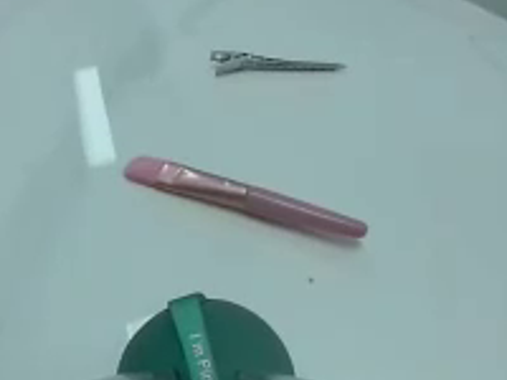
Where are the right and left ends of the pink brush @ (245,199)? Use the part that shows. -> (365,236) and (126,164)
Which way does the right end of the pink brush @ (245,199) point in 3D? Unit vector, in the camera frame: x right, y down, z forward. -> x=0.95, y=0.28, z=-0.16
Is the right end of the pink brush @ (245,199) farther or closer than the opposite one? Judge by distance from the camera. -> Closer.
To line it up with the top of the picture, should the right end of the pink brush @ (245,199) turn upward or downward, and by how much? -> Turn it 17 deg up.
